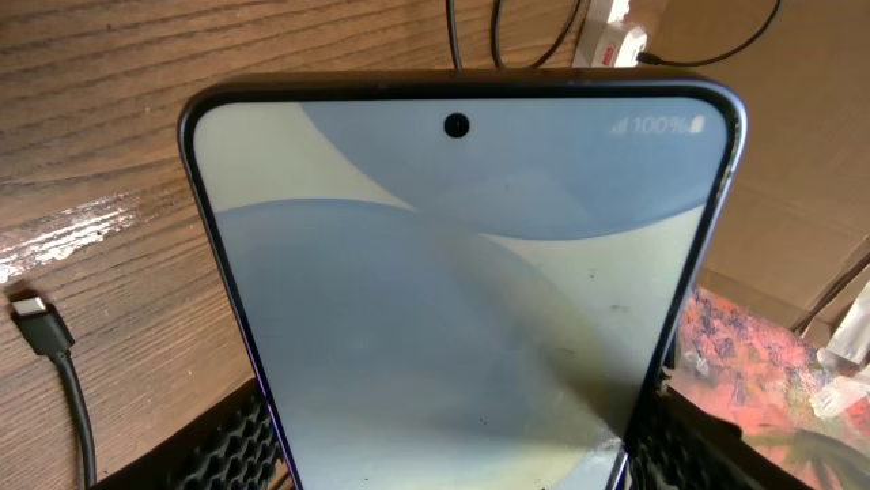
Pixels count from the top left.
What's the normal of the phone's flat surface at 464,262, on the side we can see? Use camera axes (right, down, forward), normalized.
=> [-0.04, 0.49, -0.87]
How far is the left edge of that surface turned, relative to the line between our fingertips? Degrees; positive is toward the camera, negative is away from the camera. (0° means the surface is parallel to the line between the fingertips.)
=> -2
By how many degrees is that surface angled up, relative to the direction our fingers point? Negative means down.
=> -3
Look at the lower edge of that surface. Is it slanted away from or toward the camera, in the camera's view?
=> Away
